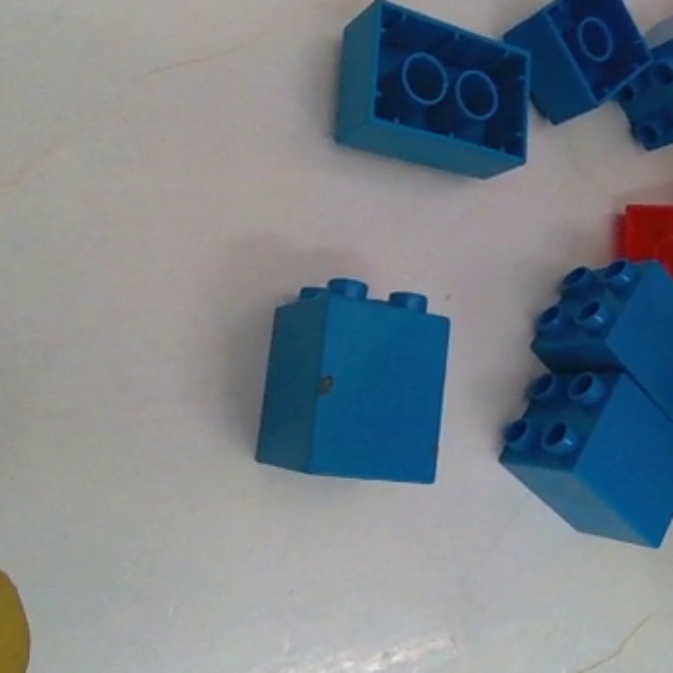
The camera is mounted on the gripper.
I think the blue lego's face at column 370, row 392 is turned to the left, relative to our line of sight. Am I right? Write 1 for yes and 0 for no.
0
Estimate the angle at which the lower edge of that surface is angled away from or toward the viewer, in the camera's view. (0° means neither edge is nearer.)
0 degrees
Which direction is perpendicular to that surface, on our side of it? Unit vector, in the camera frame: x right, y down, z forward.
x=0.42, y=-0.07, z=-0.90
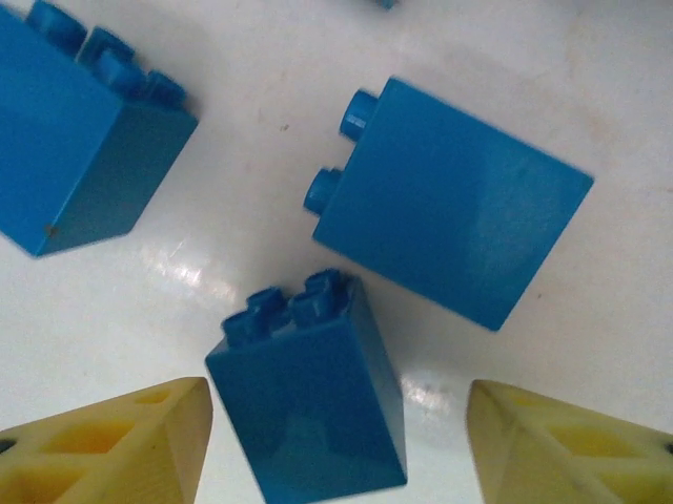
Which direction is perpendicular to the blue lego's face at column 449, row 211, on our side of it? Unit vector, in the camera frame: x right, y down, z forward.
x=-0.13, y=0.22, z=-0.97
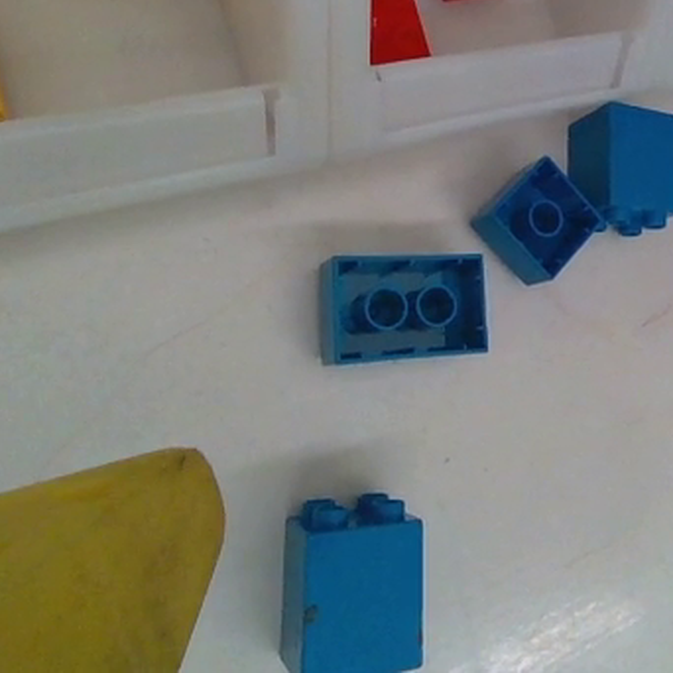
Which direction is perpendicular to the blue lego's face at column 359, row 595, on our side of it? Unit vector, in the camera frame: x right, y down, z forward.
x=0.21, y=-0.05, z=-0.98
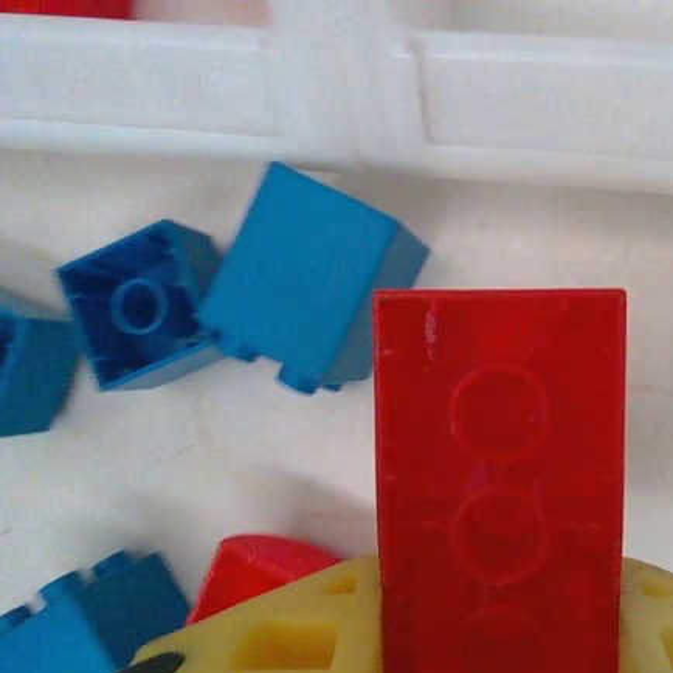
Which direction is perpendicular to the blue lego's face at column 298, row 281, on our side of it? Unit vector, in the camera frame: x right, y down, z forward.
x=-0.35, y=-0.04, z=-0.94
